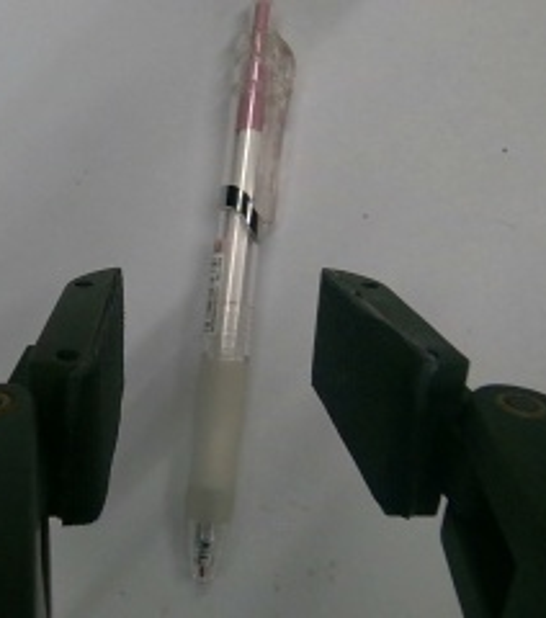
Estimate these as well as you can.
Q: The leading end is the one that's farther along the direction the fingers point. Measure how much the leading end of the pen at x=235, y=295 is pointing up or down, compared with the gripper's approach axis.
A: up by 65 deg
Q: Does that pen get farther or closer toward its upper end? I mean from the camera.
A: farther
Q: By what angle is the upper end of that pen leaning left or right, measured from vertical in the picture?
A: right by 8 deg
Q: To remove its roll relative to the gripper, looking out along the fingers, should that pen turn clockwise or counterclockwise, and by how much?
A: turn it counterclockwise by 9 deg
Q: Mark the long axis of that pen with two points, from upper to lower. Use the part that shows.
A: x=274, y=1 and x=197, y=577
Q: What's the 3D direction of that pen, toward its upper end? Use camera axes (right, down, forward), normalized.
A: (0.12, -0.98, 0.15)
